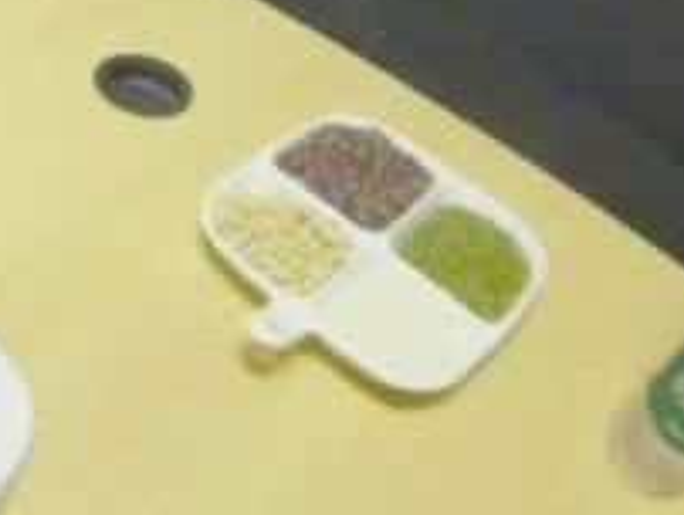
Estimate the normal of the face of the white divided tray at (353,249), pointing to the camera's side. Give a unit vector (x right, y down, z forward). x=0.36, y=-0.64, z=-0.68
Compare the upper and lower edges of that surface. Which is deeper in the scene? the upper edge
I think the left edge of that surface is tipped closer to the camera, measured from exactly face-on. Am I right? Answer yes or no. yes
